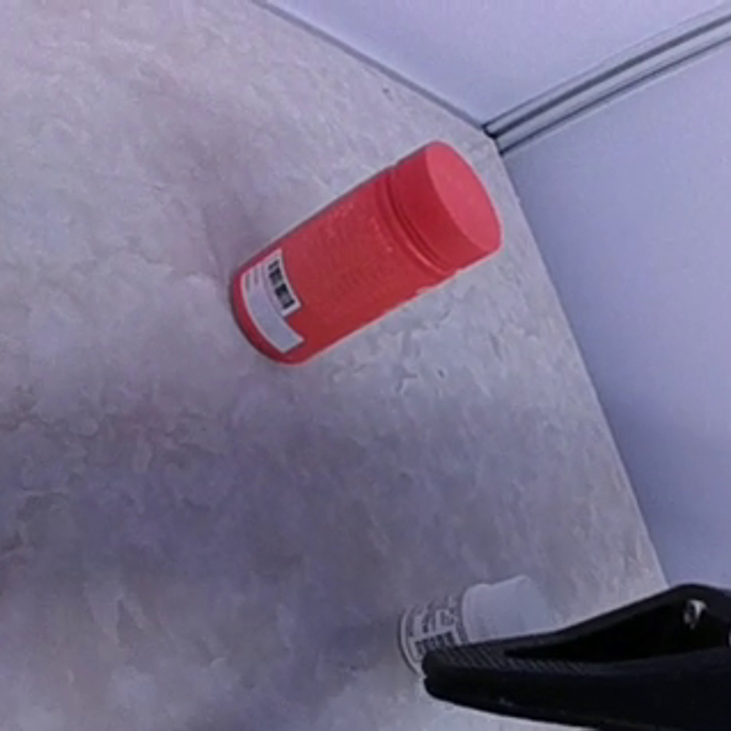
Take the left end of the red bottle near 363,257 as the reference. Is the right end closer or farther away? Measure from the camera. closer
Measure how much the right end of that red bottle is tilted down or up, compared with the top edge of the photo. 30° up
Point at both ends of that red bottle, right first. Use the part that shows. 486,190 and 243,331
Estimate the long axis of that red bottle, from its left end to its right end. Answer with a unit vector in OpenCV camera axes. x=0.77, y=-0.40, z=-0.50
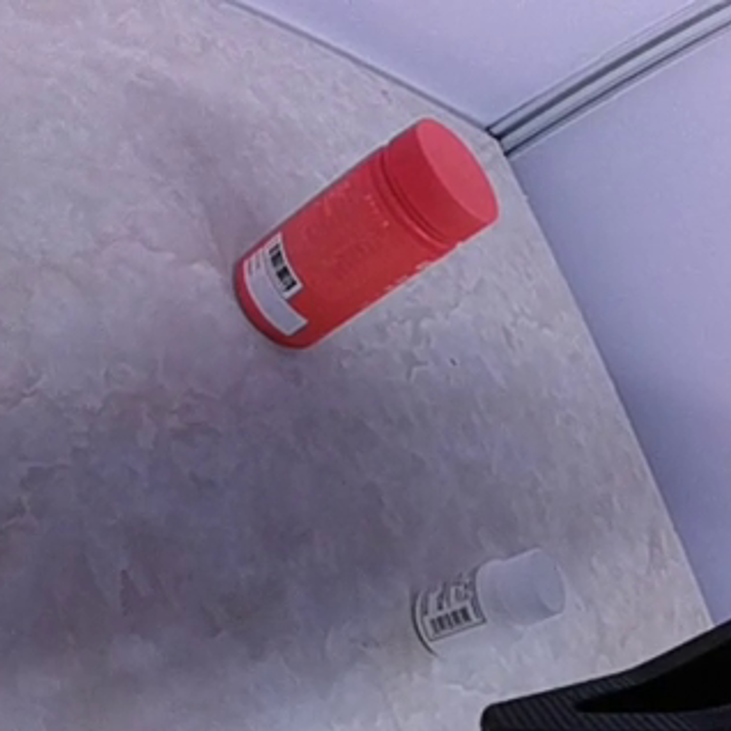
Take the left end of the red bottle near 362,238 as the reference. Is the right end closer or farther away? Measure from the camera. closer
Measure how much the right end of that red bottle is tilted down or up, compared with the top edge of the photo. 36° up
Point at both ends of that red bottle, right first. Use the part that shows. 476,159 and 251,321
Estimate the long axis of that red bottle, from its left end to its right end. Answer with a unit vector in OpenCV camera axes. x=0.73, y=-0.47, z=-0.50
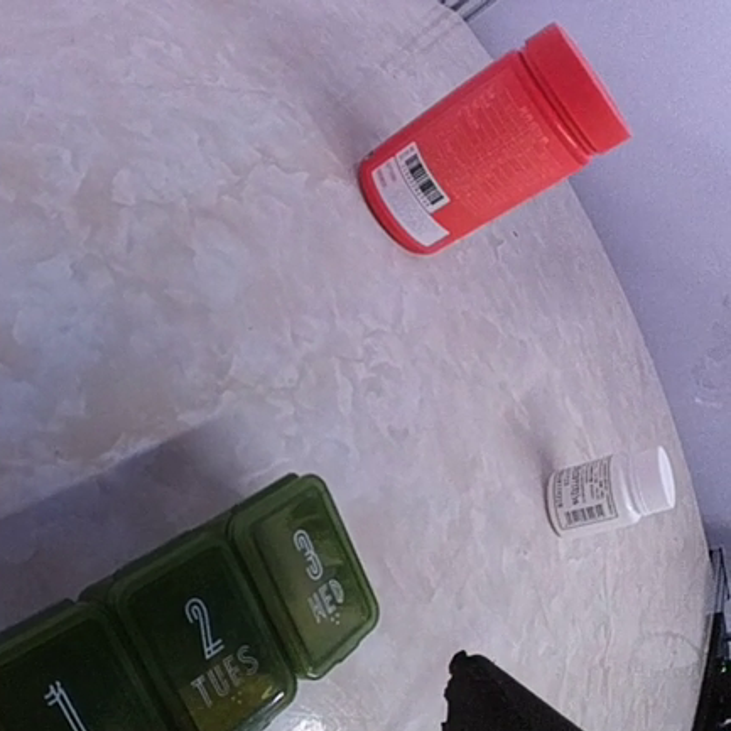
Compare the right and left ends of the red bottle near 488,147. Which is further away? the left end
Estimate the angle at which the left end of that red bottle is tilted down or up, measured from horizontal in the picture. 34° down
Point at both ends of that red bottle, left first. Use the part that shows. 380,222 and 596,74
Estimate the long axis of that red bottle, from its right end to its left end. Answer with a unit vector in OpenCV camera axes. x=-0.73, y=0.37, z=0.58
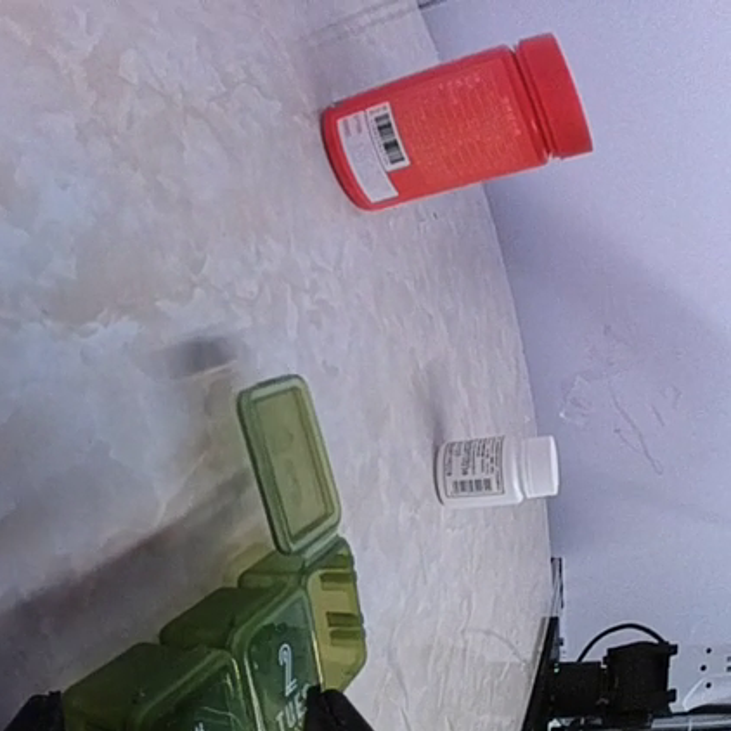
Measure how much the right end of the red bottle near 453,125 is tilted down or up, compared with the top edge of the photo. 19° up
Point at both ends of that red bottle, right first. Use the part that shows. 575,86 and 333,168
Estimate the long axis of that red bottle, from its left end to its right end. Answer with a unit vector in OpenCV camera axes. x=0.91, y=-0.20, z=-0.37
